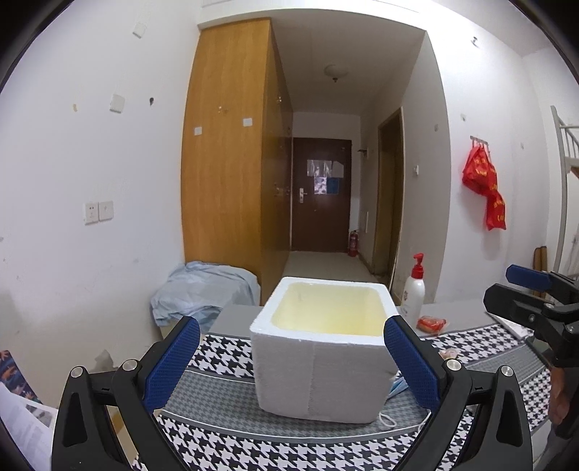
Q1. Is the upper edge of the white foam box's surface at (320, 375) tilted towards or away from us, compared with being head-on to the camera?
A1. Towards

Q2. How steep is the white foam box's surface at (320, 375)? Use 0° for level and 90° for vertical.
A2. 89°

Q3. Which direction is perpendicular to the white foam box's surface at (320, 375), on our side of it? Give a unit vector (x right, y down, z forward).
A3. x=-0.20, y=0.18, z=-0.96

